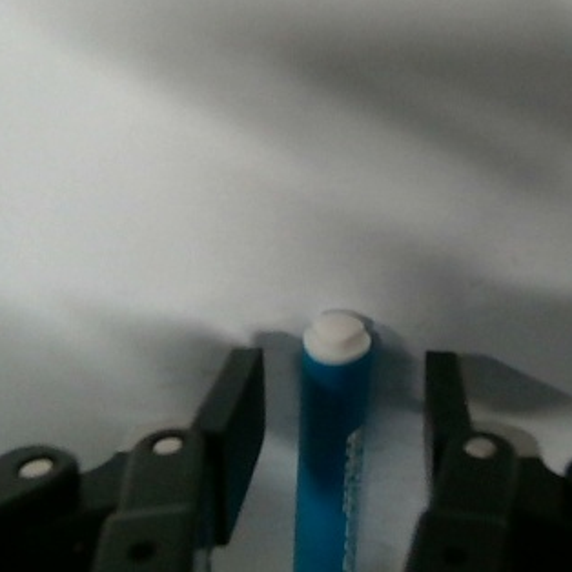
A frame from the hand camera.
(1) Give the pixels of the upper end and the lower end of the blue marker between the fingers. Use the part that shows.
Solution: (336, 312) and (325, 571)
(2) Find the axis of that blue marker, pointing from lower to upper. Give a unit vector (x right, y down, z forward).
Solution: [0.00, -0.87, -0.49]
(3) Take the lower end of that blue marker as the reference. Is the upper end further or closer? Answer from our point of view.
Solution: closer
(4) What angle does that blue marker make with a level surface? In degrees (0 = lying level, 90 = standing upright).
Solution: 2°
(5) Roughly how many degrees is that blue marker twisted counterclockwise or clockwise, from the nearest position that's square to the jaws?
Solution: clockwise by 4°
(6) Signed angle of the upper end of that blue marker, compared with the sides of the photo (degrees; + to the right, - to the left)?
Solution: 2
